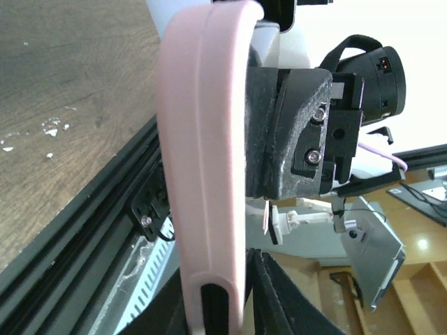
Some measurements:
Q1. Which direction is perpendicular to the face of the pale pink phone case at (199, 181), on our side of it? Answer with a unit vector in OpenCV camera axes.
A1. x=-0.20, y=0.29, z=-0.94

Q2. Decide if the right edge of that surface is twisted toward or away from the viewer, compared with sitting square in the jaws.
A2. toward

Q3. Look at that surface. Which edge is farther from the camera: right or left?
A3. left

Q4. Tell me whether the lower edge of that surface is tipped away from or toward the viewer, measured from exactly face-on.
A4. away

